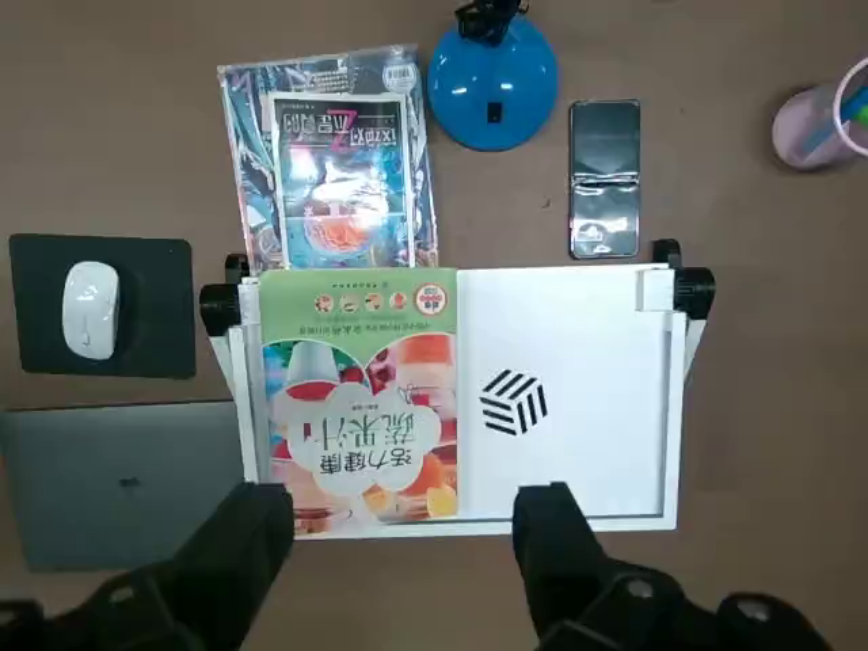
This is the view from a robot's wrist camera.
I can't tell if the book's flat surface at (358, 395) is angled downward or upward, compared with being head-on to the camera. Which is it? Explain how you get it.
Normal (right, down, forward): [0.22, 0.17, -0.96]
Result: Down.
